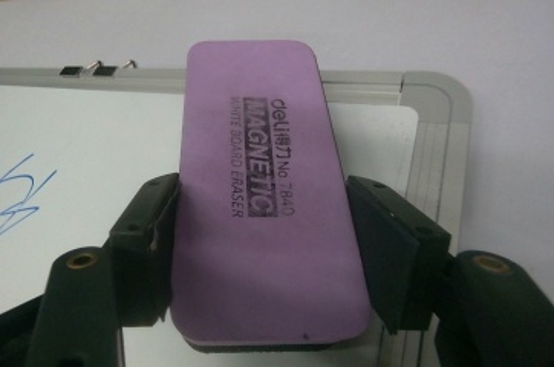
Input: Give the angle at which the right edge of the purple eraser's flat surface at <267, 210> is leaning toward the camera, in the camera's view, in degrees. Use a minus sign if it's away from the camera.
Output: -4
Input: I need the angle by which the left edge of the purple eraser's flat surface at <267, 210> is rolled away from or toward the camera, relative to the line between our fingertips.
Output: away by 2 degrees
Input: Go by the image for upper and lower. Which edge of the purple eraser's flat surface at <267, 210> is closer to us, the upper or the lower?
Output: lower
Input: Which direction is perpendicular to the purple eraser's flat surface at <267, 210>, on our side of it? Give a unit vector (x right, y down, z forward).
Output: x=0.10, y=-0.48, z=-0.87
